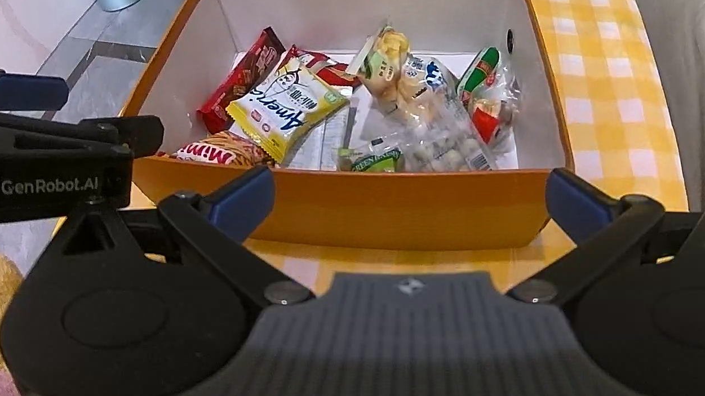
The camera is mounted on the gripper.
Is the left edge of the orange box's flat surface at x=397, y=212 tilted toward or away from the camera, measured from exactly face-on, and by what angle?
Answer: 5 degrees away
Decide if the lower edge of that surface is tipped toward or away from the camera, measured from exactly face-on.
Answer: Away
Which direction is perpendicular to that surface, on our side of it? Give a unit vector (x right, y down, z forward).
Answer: x=-0.10, y=0.89, z=-0.44
